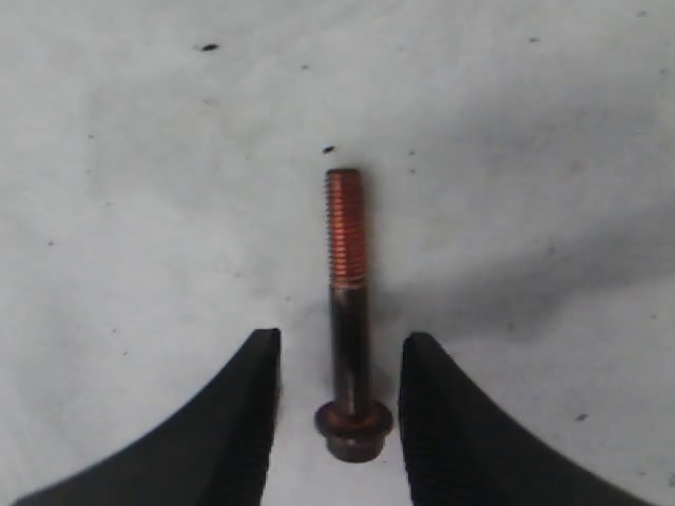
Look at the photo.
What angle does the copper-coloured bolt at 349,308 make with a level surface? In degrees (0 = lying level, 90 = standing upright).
6°

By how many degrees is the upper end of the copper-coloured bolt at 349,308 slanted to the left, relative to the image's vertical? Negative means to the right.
2

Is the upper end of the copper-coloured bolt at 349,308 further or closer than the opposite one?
closer

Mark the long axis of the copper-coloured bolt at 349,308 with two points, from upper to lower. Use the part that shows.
344,167 and 355,462

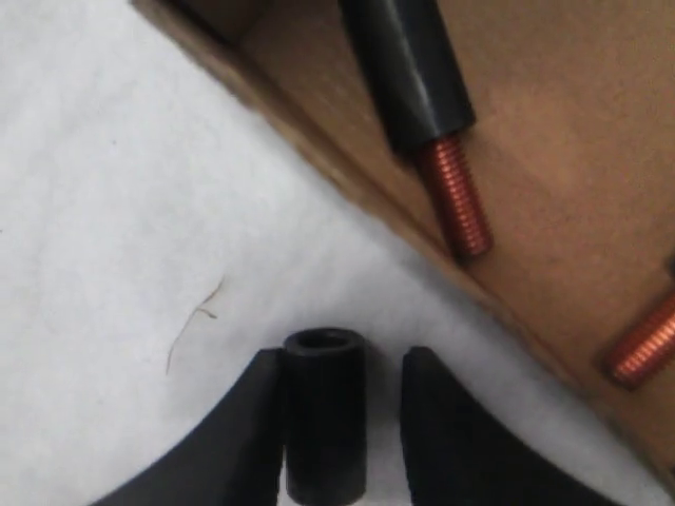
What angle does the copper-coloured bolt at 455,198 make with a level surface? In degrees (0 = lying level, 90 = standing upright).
0°

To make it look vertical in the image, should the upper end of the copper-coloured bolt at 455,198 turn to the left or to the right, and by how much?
turn it right by 21°

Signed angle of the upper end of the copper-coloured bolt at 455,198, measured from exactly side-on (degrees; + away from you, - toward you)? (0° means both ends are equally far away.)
-8

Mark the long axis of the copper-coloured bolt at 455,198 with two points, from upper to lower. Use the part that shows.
433,141 and 477,256

